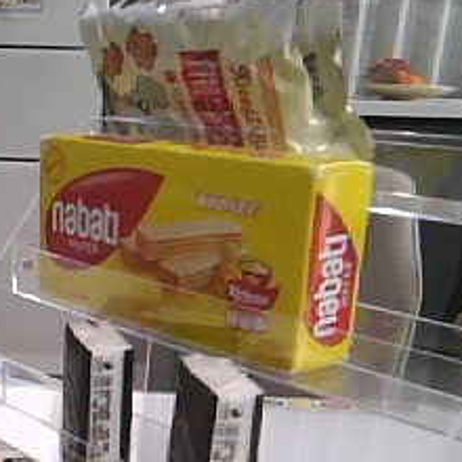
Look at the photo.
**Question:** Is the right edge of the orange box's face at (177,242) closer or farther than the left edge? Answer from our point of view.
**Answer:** closer

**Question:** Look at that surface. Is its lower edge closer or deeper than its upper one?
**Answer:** deeper

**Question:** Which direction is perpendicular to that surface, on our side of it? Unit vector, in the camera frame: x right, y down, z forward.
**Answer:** (-0.70, 0.09, -0.71)

